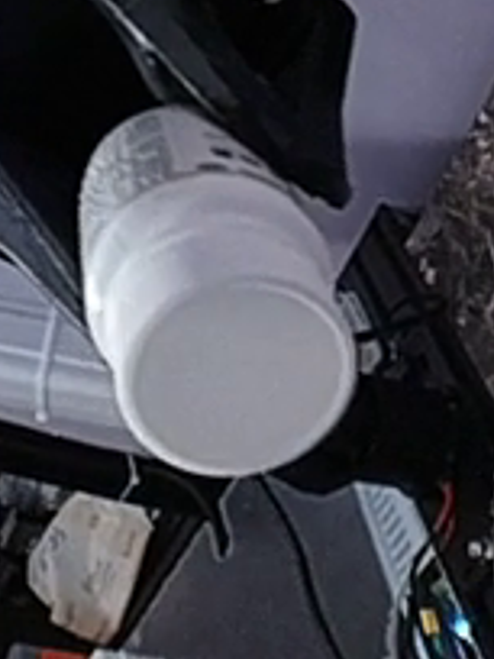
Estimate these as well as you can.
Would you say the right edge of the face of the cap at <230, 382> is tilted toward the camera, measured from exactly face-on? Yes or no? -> No.
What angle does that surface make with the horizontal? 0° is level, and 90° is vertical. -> 85 degrees.
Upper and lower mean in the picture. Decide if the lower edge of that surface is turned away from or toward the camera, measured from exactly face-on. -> Away.
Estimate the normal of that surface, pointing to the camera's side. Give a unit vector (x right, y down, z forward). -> (0.15, 0.47, -0.87)
